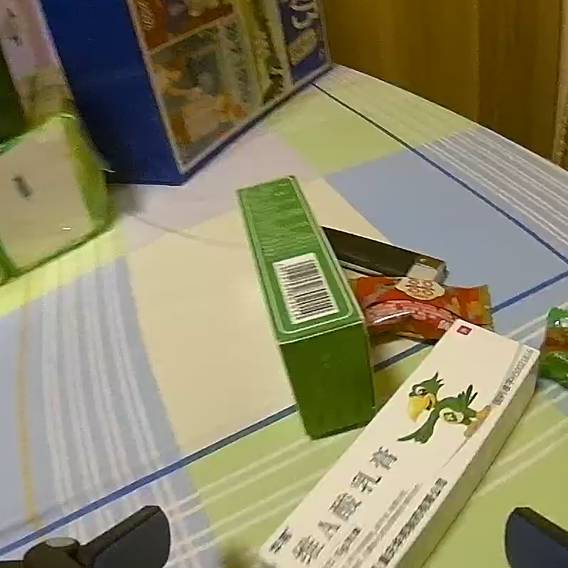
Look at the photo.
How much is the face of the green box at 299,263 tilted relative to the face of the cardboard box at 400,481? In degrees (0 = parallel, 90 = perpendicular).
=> 2 deg.
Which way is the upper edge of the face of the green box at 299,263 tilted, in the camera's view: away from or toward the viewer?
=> Away.
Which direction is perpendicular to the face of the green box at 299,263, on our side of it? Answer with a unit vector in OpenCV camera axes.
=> x=-0.17, y=-0.76, z=-0.62
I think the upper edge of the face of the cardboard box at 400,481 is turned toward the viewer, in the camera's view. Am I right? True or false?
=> False.
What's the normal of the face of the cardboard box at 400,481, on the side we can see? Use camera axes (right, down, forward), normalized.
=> x=-0.19, y=-0.78, z=-0.60
